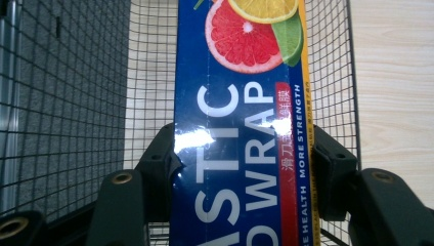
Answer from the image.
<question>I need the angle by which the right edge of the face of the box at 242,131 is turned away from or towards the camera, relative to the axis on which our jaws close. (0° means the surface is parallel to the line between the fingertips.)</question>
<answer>0°</answer>
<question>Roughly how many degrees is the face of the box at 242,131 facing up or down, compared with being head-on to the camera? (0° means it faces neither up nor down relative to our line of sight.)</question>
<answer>up by 8°</answer>
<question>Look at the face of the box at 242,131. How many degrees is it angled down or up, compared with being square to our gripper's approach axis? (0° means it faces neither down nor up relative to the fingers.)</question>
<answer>up by 28°</answer>
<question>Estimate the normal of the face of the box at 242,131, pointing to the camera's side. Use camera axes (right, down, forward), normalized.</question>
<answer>(0.00, -0.17, -0.98)</answer>
